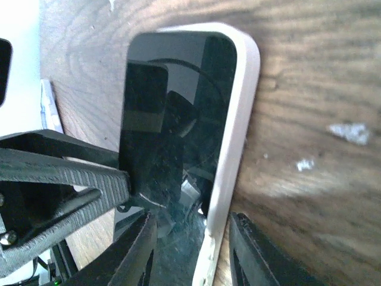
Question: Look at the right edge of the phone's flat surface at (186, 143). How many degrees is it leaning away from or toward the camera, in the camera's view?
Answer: 41° toward

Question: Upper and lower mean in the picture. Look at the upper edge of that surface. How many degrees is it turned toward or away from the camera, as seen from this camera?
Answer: 6° toward

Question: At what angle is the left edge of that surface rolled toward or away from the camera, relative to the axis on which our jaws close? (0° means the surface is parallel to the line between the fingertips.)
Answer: 39° away

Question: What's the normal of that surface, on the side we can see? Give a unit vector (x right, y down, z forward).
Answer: x=-0.64, y=0.07, z=-0.77

